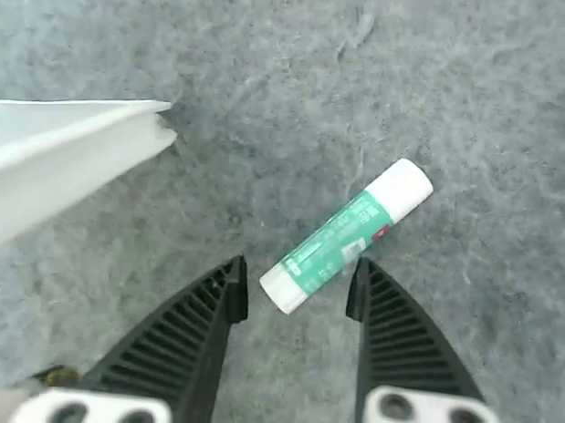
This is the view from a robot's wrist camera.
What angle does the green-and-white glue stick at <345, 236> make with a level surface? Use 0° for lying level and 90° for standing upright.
1°
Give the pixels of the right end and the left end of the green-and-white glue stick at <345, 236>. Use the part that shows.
<421, 171> and <271, 299>
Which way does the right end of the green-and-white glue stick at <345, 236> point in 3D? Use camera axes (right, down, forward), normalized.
[0.76, -0.65, 0.03]
